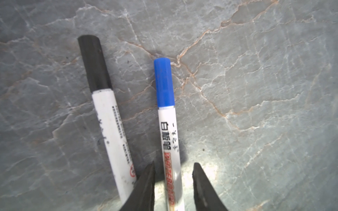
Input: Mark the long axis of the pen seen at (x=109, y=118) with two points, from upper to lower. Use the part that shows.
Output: (x=86, y=34) and (x=132, y=197)
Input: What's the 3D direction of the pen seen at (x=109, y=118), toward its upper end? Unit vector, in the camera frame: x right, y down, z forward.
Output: [-0.26, -0.96, -0.08]
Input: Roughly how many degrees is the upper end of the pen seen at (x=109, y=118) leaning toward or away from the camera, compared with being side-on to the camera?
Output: 3 deg toward.
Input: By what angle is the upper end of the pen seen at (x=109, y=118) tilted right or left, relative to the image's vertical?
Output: 16 deg left.
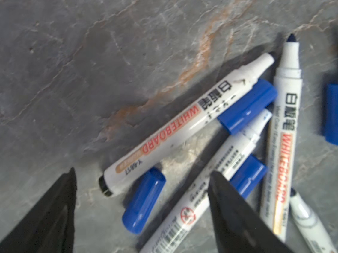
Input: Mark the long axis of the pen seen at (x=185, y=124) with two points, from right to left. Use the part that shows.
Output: (x=272, y=56) and (x=101, y=190)
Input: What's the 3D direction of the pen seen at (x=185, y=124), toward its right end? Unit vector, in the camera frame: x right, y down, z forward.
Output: [0.81, -0.59, -0.05]
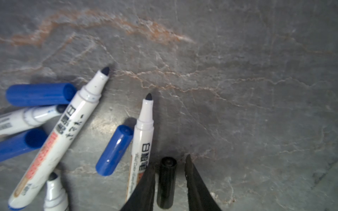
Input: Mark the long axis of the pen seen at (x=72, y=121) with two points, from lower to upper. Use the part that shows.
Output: (x=15, y=209) and (x=107, y=66)
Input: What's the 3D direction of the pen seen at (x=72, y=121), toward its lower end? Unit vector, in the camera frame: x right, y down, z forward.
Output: [-0.61, 0.78, 0.15]
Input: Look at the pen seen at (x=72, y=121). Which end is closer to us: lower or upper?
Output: Upper.
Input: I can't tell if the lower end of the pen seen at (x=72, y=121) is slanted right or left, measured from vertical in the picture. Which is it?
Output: Left.
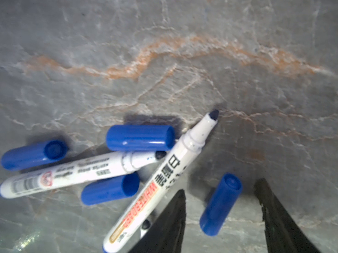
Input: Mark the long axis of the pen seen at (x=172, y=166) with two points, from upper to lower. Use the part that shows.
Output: (x=217, y=109) and (x=105, y=252)
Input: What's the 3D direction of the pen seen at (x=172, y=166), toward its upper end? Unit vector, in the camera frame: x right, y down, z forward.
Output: [0.50, -0.71, -0.50]
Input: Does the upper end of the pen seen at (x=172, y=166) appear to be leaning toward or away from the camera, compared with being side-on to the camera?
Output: Toward.
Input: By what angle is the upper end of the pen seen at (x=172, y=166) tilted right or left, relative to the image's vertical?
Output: 38 deg right.
